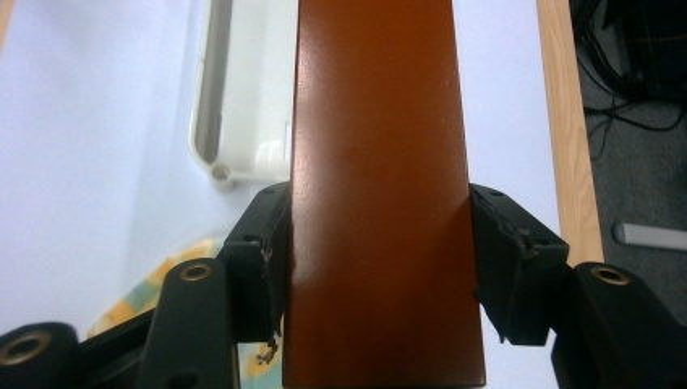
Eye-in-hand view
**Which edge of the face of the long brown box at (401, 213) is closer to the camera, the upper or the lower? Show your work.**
Normal (right, down, forward): (0.05, -0.25, -0.97)
Result: Lower.

